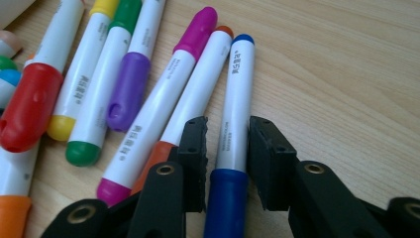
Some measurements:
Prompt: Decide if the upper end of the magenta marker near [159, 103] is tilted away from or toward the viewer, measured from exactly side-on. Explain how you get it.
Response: Ends: upper [212, 8]; lower [105, 203]
Axis, lower to upper (right, down, forward): x=0.35, y=-0.84, z=0.42
Result: Away

